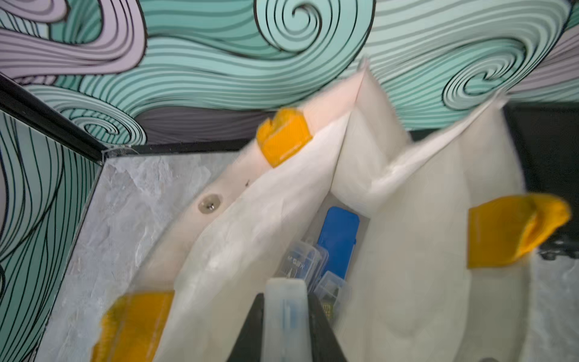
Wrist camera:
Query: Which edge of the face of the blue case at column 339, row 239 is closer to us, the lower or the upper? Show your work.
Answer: Normal (right, down, forward): x=-0.10, y=-0.39, z=-0.92
Result: the lower edge
